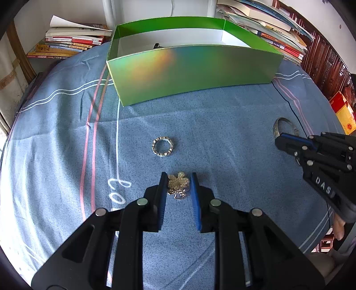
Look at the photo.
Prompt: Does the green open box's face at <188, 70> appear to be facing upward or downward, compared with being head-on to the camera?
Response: Down

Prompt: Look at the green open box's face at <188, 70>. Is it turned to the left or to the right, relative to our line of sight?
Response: Right

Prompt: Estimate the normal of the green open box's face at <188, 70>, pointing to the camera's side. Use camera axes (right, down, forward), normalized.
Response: [0.31, 0.87, -0.39]

